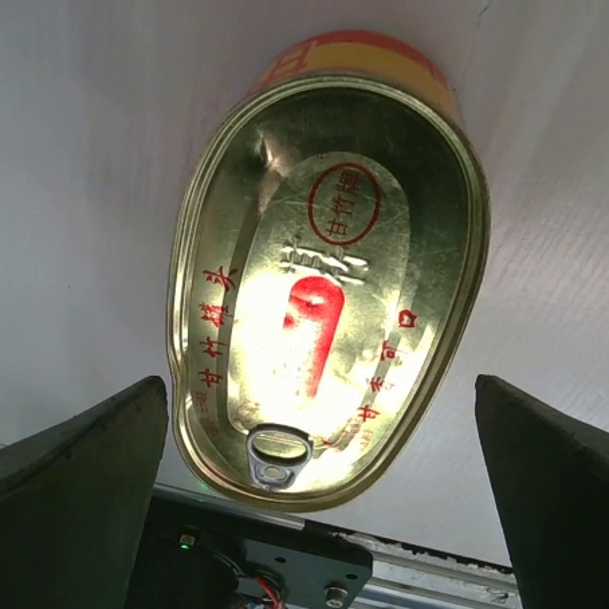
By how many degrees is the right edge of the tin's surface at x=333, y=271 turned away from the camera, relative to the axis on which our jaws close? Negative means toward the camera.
-5
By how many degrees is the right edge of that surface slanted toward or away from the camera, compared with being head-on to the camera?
toward the camera by 4°
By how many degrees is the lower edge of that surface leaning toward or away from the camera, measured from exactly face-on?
away from the camera by 33°
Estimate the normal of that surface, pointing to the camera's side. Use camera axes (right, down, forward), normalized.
x=-0.11, y=0.60, z=-0.79
